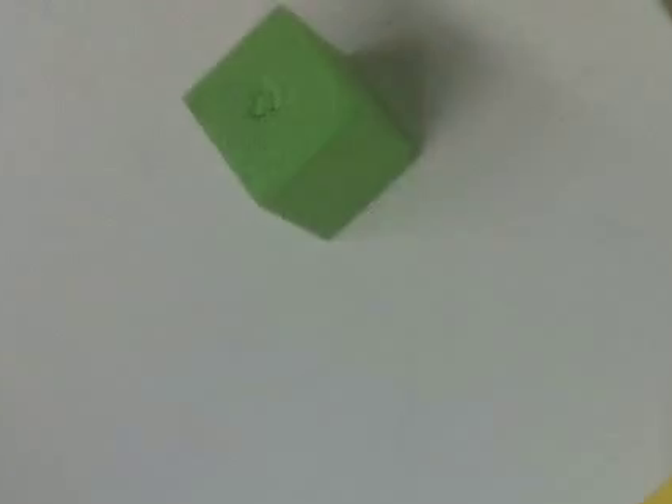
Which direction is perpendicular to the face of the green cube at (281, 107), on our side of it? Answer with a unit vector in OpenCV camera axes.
(-0.39, -0.24, -0.89)
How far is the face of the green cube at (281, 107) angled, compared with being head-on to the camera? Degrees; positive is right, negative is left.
-26
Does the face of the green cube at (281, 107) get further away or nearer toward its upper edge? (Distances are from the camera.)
further away
